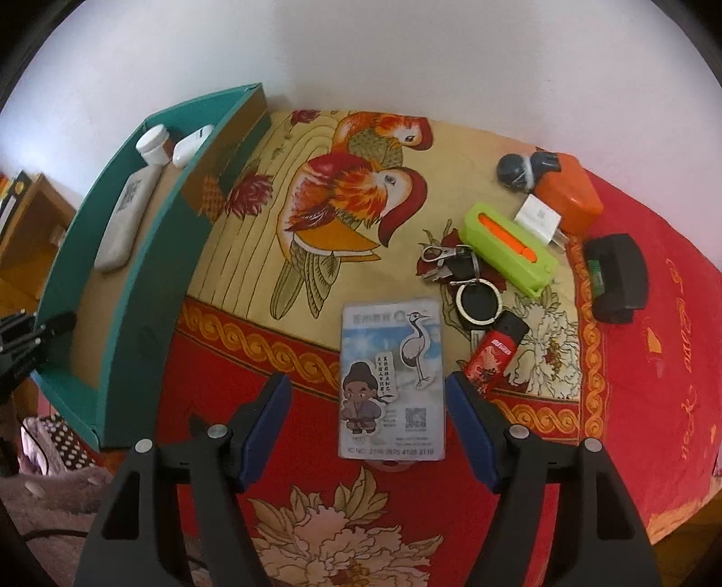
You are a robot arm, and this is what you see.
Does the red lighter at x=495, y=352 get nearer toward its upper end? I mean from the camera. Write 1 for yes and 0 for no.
0
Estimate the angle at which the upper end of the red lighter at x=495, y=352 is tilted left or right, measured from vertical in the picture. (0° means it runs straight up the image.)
31° right
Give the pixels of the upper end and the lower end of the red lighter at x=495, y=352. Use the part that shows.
x=516, y=315 and x=472, y=388
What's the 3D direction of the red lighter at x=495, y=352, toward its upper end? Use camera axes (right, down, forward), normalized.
[0.63, -0.74, 0.23]
